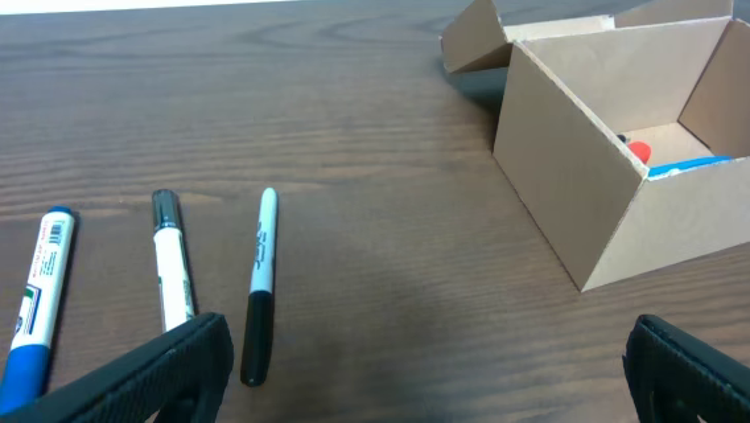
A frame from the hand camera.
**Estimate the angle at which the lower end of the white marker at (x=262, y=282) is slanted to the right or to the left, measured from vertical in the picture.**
4° to the left

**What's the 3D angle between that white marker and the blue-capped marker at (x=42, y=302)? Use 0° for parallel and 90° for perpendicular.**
13°

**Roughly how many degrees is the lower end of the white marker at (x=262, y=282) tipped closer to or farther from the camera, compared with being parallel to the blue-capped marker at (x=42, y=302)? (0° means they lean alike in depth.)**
4° farther from the camera

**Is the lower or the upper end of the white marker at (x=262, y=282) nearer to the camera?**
The lower end

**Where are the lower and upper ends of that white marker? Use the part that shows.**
(x=255, y=385) and (x=269, y=188)

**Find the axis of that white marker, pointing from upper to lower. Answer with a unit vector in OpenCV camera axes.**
[0.10, 0.78, -0.62]

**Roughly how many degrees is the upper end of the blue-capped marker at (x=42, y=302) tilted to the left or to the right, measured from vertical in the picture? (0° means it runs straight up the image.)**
11° to the right

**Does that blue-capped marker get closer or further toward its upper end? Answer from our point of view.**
Further

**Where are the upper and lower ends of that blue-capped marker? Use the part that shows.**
(x=60, y=206) and (x=20, y=410)

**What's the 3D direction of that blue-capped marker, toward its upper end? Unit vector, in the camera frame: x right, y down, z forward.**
[-0.33, -0.71, 0.62]

